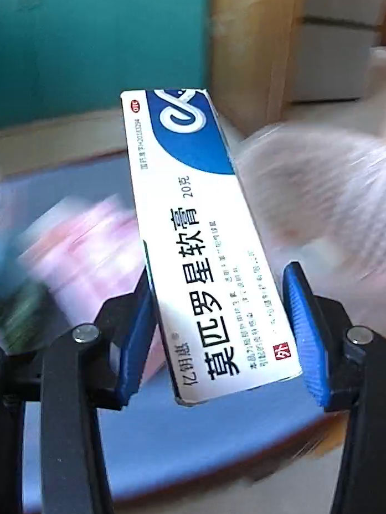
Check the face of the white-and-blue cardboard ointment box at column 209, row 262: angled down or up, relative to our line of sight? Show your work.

Normal (right, down, forward): x=0.07, y=-0.39, z=-0.92
Result: up

